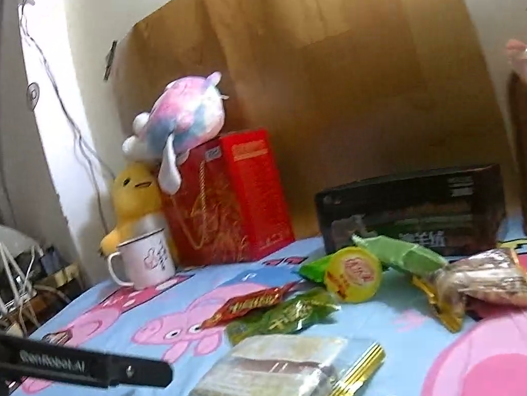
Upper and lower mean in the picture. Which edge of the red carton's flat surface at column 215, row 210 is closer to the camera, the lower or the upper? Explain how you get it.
Normal (right, down, forward): [-0.63, 0.22, -0.74]
Result: the upper edge
